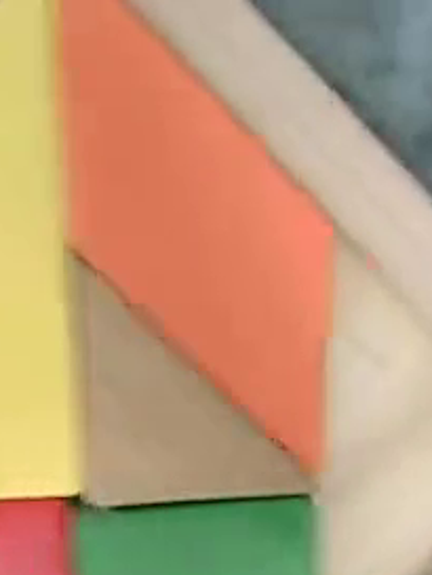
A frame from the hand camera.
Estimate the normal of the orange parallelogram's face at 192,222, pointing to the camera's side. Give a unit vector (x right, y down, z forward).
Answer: [0.14, 0.16, -0.98]
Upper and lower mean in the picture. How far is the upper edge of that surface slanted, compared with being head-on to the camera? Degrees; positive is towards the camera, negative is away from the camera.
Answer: 6
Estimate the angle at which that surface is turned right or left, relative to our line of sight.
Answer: 6 degrees right.
